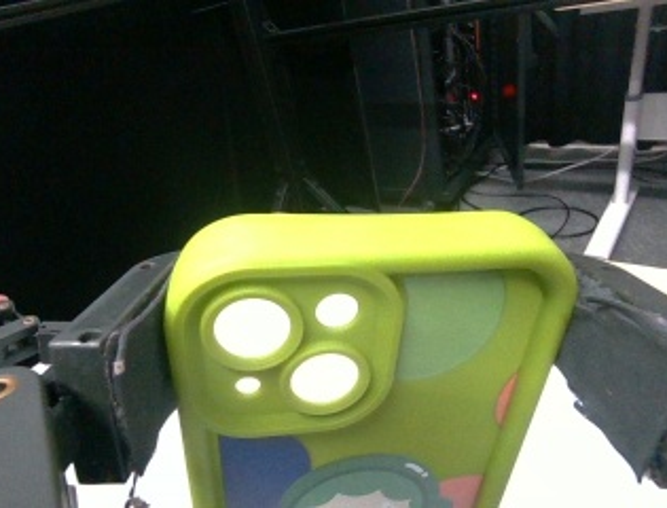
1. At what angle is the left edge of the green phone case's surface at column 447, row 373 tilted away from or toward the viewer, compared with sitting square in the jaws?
toward the viewer by 7 deg
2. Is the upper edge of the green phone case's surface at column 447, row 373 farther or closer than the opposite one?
closer
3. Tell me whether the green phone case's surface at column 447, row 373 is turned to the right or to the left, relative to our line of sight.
to the right
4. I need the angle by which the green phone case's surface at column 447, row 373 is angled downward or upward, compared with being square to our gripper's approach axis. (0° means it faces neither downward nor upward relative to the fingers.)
downward by 6 deg
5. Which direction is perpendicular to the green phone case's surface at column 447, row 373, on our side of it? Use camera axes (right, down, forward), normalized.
(0.14, 0.40, -0.90)
